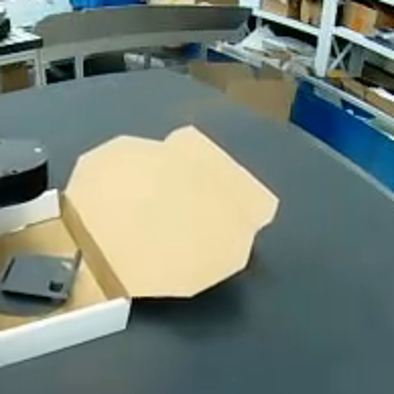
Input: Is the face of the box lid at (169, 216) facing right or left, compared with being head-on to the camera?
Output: left
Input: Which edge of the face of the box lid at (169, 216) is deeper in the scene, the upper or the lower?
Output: upper
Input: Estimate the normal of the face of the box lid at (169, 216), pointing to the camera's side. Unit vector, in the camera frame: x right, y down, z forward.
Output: x=-0.12, y=-0.72, z=-0.68
